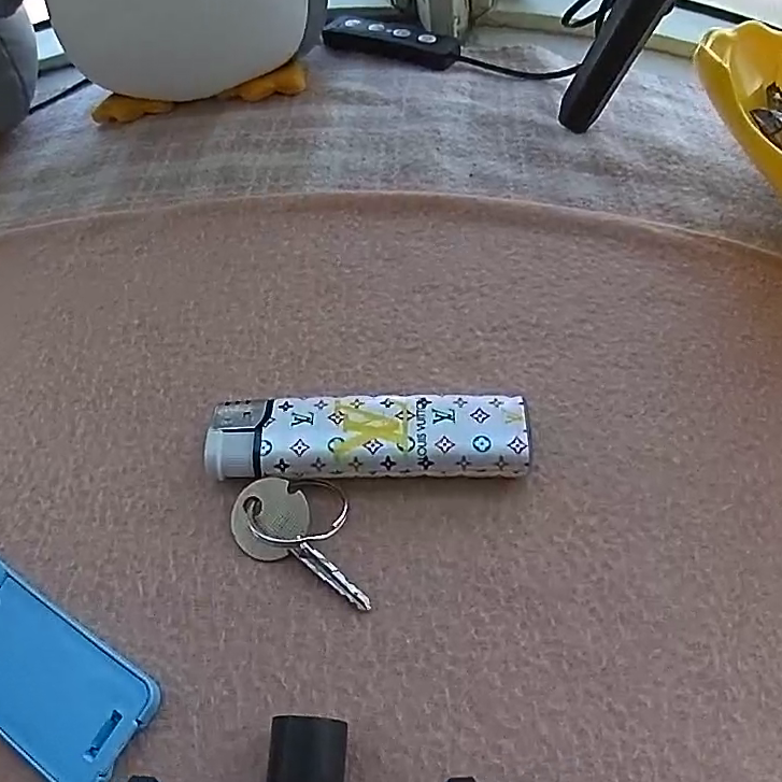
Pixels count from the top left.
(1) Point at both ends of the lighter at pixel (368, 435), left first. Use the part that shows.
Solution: (204, 439) and (532, 438)
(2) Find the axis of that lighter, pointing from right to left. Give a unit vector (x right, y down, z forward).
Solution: x=-1.00, y=0.01, z=0.05
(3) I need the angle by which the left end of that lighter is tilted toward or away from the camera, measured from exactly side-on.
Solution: Away from the camera by 5°
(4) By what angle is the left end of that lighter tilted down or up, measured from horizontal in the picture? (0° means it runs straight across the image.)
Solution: 0°
